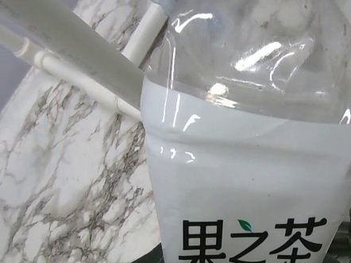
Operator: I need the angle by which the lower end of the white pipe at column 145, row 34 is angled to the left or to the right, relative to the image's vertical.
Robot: 31° to the left
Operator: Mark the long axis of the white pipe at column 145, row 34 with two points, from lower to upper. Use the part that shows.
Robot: column 129, row 60 and column 161, row 7
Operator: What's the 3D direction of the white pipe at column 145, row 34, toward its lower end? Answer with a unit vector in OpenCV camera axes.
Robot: [-0.51, 0.86, -0.05]
